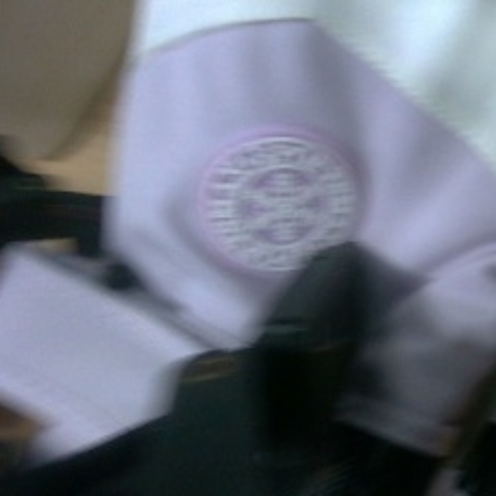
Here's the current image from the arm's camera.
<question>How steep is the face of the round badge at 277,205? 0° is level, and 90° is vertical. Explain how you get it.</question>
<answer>Normal (right, down, forward): [-0.46, -0.02, -0.89]
Up: [-0.69, -0.30, -0.66]
Result: 25°.</answer>
